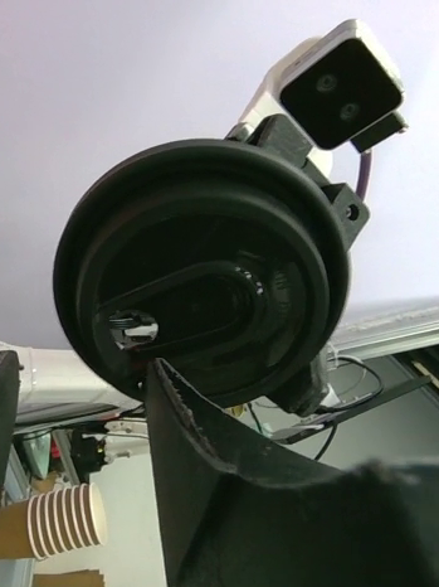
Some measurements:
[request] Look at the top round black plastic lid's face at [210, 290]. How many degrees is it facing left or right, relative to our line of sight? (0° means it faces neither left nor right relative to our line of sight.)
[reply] 3° right
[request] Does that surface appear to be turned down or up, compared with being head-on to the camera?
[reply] down
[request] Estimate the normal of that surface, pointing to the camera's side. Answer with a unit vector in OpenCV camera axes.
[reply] [0.06, 0.48, -0.88]
